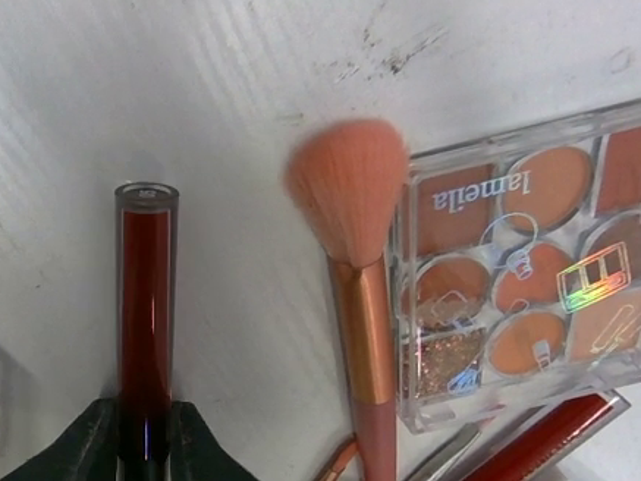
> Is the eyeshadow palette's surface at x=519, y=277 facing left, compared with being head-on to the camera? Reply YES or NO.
NO
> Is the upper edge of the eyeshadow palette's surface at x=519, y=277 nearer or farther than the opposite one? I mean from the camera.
nearer
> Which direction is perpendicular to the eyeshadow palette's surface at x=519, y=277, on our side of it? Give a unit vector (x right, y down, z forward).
(0.31, 0.38, -0.87)
